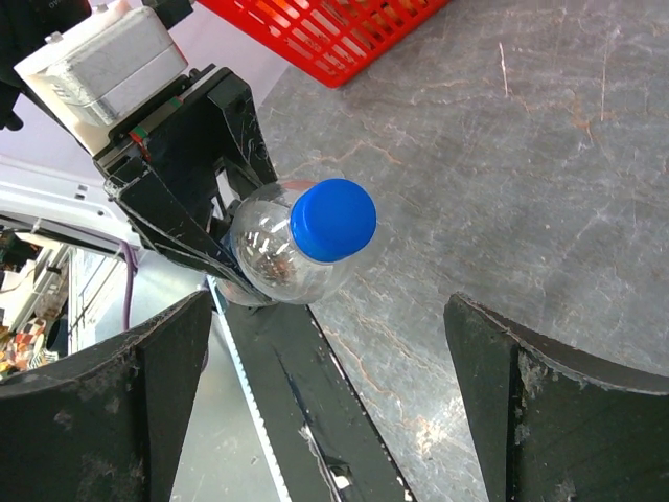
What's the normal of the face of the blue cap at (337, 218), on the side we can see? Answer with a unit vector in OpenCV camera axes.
x=0.23, y=-0.17, z=-0.96
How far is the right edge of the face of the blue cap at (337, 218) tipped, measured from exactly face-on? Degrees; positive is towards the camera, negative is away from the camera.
-14
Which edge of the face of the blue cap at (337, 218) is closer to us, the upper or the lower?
lower
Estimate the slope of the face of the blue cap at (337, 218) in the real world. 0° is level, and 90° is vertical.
55°
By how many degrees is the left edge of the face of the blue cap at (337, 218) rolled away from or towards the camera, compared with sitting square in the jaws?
12° towards
